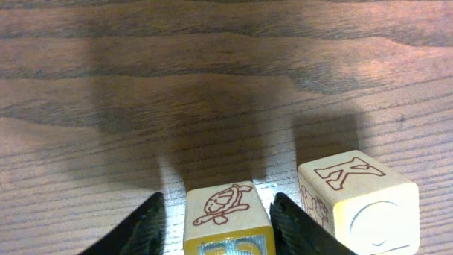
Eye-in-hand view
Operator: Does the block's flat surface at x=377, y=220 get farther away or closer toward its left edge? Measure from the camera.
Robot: Closer.
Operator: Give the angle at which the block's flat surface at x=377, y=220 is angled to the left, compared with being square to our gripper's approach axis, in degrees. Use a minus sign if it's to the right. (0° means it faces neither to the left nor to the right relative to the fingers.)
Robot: -6
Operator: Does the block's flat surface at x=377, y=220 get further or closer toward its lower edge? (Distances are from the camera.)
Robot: Further.
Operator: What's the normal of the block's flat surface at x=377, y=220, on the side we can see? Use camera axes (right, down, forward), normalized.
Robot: x=0.14, y=0.24, z=-0.96
